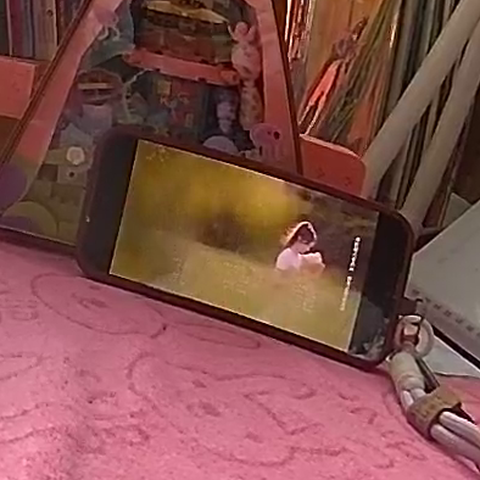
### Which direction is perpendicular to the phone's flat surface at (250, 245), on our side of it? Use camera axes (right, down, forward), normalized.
x=0.03, y=-0.16, z=-0.99

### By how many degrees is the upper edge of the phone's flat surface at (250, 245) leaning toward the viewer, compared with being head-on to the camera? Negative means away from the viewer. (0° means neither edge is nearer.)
-9

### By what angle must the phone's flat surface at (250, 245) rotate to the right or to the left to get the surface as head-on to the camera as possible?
turn it left by 3 deg

